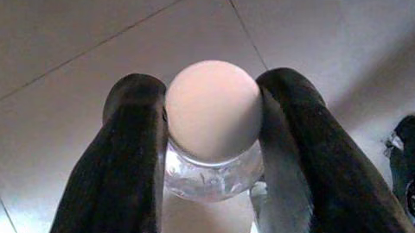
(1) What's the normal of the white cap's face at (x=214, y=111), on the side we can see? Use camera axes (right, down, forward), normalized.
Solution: (0.08, -0.23, -0.97)
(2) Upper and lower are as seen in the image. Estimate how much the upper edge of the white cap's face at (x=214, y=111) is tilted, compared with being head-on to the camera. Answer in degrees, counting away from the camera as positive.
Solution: 14
